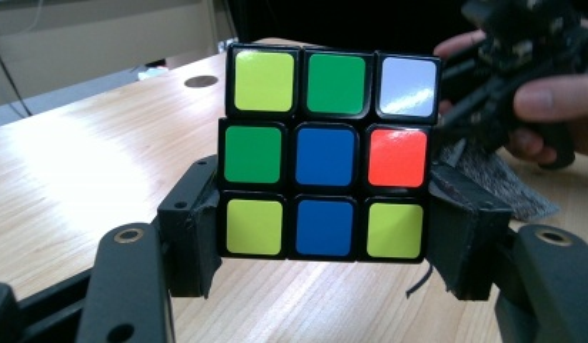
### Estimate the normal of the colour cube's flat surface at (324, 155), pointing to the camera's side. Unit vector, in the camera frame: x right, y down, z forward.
x=0.00, y=0.06, z=-1.00

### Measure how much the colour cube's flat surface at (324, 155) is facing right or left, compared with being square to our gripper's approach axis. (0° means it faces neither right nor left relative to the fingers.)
2 degrees left.

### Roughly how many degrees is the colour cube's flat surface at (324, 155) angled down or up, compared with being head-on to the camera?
0 degrees.

